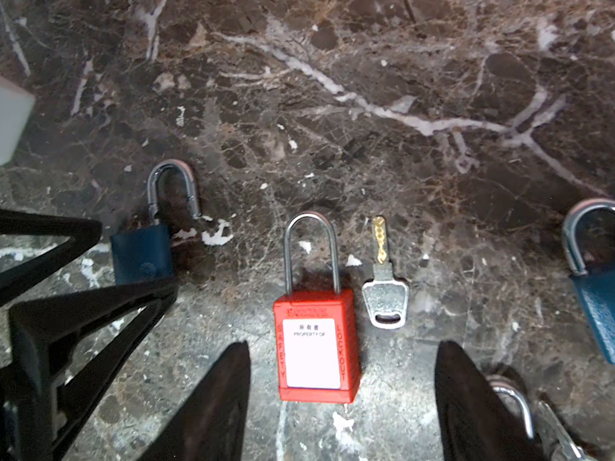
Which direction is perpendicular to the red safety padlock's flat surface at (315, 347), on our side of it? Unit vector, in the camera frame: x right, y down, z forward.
(-0.34, 0.10, -0.93)
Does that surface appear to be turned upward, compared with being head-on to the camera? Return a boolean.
False
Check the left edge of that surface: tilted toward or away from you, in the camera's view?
Away
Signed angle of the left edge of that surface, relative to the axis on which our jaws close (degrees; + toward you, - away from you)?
-16
